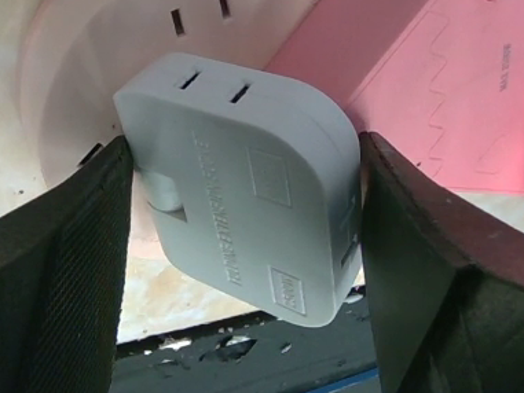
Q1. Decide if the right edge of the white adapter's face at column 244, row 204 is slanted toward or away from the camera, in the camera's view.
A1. toward the camera

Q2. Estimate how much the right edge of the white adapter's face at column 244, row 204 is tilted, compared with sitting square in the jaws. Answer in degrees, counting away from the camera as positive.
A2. -27

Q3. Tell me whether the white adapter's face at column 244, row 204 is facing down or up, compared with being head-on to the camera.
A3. down

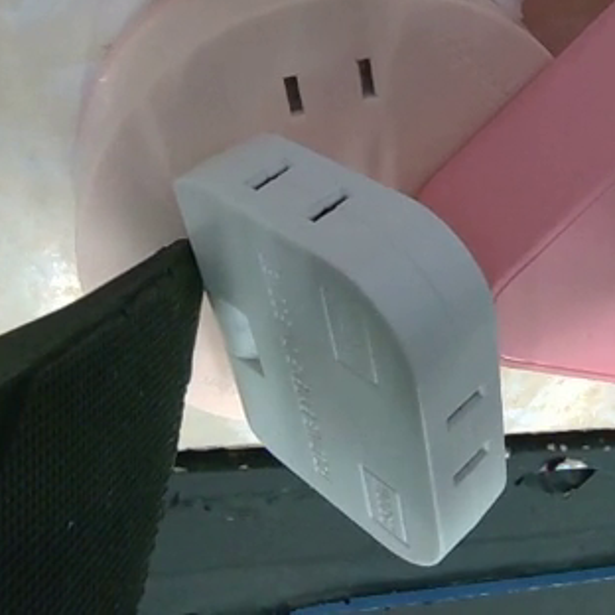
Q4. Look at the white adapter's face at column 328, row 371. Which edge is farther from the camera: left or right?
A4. the left edge

